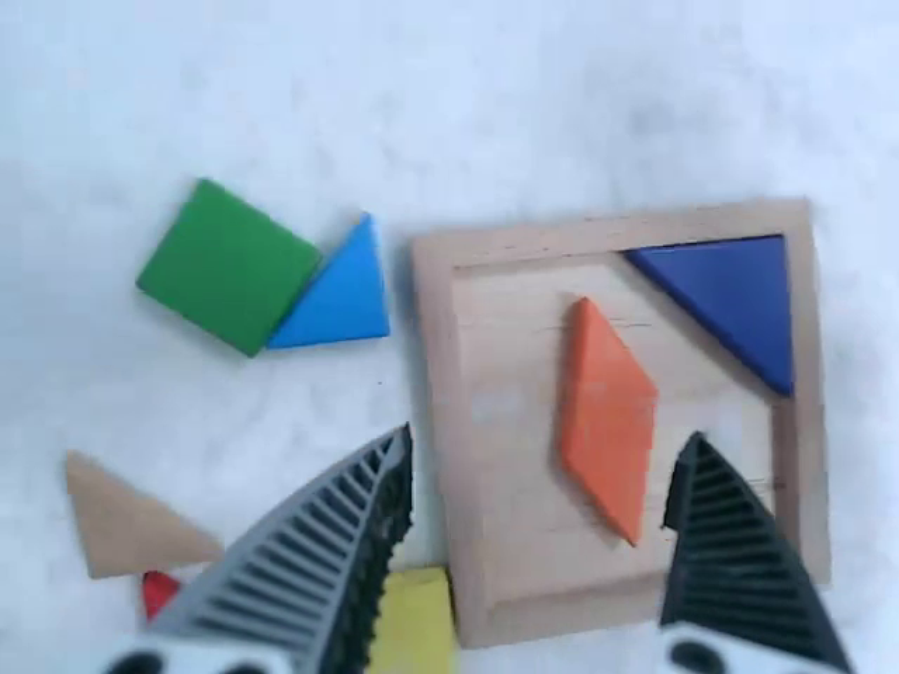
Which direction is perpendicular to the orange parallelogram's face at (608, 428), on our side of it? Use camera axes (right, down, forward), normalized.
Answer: [0.28, 0.00, -0.96]
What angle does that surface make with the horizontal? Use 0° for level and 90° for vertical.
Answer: 9°.
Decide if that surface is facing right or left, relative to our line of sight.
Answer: Right.
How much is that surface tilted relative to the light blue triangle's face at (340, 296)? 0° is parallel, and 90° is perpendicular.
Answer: 7°.
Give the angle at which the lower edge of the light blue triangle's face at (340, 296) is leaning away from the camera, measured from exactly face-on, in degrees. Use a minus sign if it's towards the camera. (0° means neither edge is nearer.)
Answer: 0
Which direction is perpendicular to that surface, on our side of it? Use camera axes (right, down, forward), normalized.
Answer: [0.17, 0.06, -0.98]
